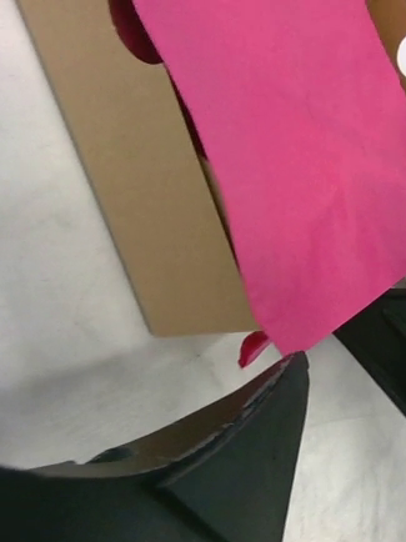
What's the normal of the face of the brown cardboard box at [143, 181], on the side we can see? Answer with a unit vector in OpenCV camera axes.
[-0.71, 0.32, -0.63]
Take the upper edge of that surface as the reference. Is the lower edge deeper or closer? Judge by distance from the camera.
Deeper
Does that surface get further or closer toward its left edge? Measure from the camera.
Further
